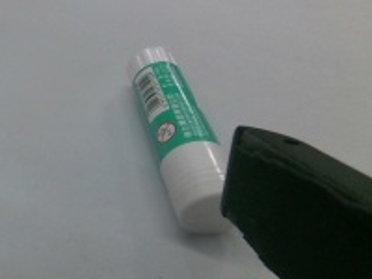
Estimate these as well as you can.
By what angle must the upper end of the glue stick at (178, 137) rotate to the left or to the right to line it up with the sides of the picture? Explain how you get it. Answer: Ends: upper (147, 48); lower (212, 233)
Result: turn it 19° right
